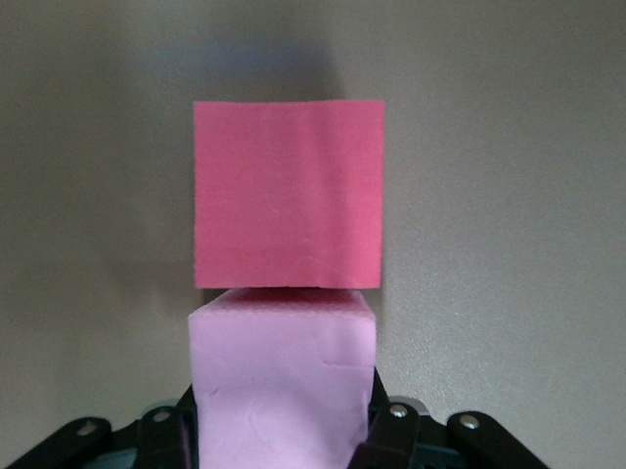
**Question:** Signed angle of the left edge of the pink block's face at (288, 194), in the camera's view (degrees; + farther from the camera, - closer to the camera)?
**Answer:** 4

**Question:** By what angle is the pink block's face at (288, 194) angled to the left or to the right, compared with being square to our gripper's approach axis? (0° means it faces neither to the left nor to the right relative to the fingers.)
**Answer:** 1 degree left.

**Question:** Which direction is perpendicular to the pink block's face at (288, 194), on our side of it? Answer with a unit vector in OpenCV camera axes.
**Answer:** [-0.01, 0.05, -1.00]

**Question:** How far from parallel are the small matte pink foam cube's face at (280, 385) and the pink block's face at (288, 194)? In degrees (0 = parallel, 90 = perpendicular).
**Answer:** 1 degree.

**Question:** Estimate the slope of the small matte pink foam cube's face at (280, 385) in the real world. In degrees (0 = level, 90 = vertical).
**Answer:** 2 degrees.

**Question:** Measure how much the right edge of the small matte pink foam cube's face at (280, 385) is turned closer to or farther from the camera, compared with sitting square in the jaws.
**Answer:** 0 degrees.

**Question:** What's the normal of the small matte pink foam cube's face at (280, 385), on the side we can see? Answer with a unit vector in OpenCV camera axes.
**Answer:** [0.00, 0.06, -1.00]

